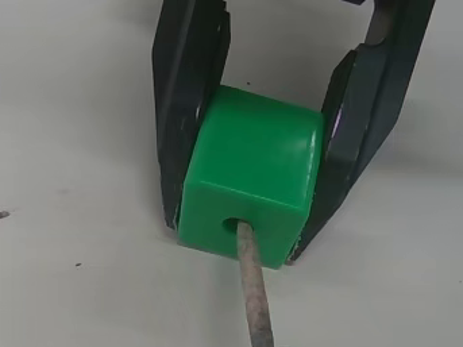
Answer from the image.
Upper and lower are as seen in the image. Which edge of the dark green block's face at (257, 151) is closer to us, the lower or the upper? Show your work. Normal (right, down, forward): x=0.13, y=-0.56, z=-0.82
Result: lower
